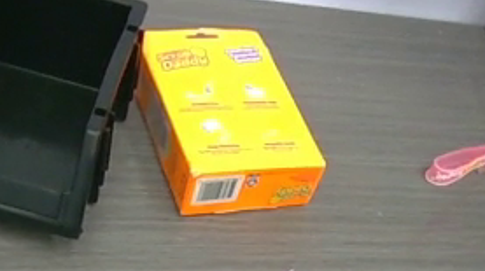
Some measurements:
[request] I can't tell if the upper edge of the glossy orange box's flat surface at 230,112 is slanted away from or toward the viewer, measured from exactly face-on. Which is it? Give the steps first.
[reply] Normal (right, down, forward): x=0.25, y=-0.74, z=-0.63
Result: away
